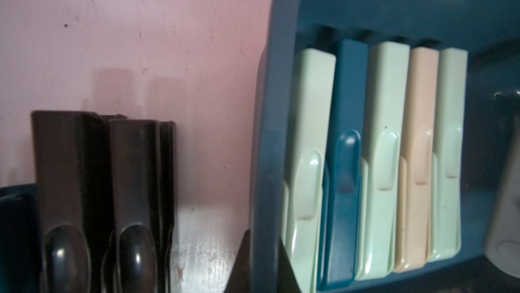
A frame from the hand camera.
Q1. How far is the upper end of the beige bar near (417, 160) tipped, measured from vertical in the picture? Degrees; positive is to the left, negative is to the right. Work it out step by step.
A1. Ends: upper (423, 46); lower (410, 278)
Result: -3

